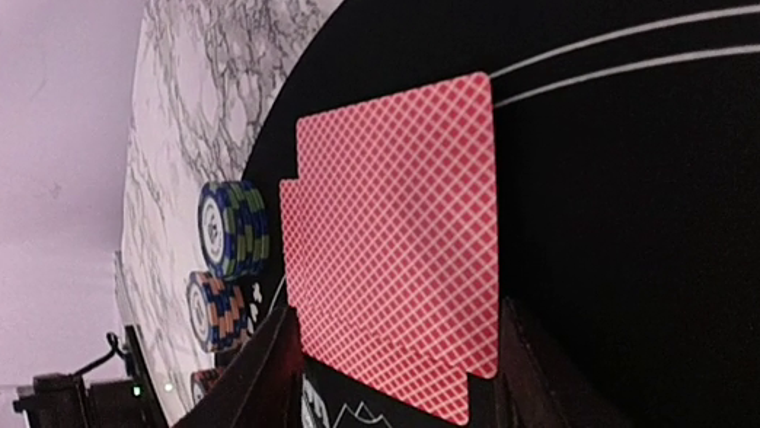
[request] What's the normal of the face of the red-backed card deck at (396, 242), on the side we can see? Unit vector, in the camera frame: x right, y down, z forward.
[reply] x=-0.81, y=0.12, z=-0.58
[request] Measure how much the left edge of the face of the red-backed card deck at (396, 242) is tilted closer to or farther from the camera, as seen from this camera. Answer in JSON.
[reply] {"direction": "farther", "degrees": 53}
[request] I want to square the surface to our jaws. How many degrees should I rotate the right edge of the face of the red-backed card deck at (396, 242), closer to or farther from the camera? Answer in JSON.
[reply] {"turn": "farther", "degrees": 52}
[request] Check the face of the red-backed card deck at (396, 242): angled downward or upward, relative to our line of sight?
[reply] Down
